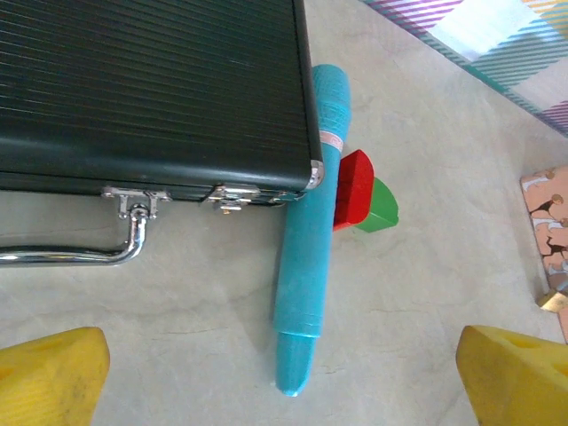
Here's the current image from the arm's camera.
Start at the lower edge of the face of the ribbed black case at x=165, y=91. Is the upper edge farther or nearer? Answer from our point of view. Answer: Farther
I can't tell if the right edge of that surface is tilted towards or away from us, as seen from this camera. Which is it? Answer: Away from us
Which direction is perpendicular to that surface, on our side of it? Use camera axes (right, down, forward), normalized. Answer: [0.48, -0.22, -0.85]
